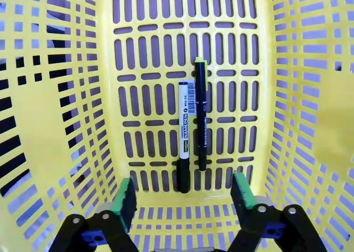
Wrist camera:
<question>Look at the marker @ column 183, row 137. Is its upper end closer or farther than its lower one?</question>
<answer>Closer.</answer>
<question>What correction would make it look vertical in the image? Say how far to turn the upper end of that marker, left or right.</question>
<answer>0 degrees.</answer>
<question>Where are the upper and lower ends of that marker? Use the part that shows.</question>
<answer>column 183, row 81 and column 183, row 192</answer>
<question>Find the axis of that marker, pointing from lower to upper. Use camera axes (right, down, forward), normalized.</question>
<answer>[-0.02, -0.96, -0.27]</answer>
